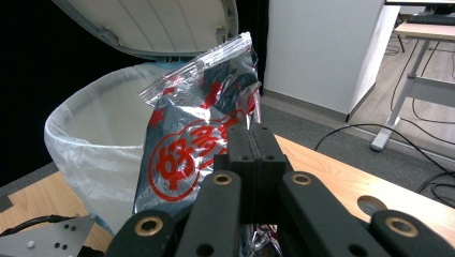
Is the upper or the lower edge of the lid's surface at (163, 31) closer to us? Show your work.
Normal (right, down, forward): [-0.10, 0.96, -0.26]
Result: upper
